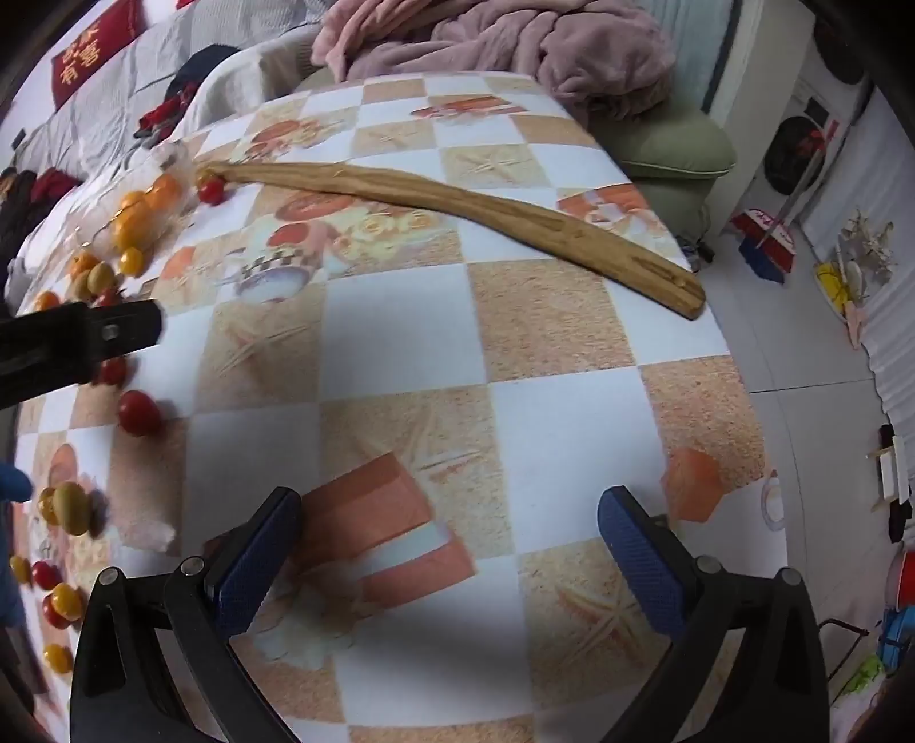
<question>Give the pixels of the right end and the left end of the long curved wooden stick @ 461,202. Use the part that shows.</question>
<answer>705,303 and 200,172</answer>
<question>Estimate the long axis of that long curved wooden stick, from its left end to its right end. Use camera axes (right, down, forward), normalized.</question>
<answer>[0.90, 0.39, -0.20]</answer>
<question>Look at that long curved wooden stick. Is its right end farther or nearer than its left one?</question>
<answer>Nearer</answer>
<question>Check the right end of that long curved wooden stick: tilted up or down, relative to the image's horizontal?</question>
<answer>Down</answer>
